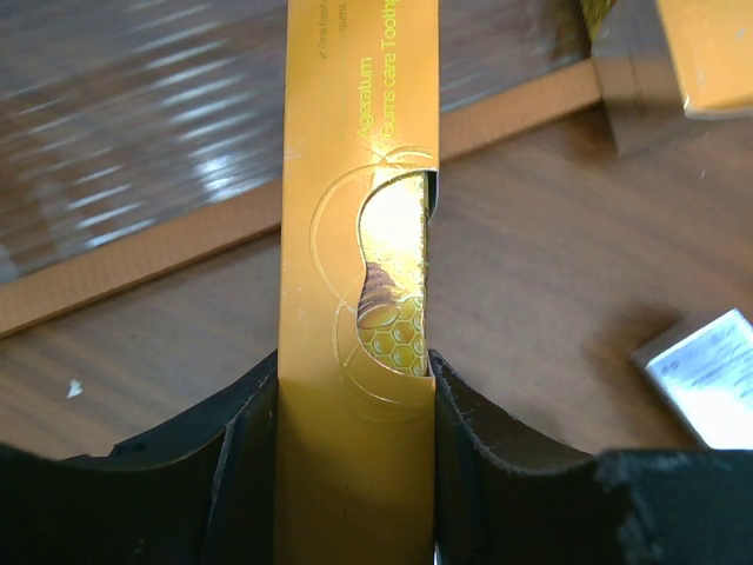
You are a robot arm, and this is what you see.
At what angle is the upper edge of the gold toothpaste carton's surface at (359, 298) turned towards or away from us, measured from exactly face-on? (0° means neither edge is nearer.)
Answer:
3° away from us.
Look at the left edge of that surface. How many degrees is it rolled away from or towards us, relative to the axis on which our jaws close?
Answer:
6° away from us.
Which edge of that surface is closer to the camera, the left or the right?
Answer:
The right edge.
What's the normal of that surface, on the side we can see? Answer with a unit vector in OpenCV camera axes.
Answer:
(-0.10, -0.08, -0.99)
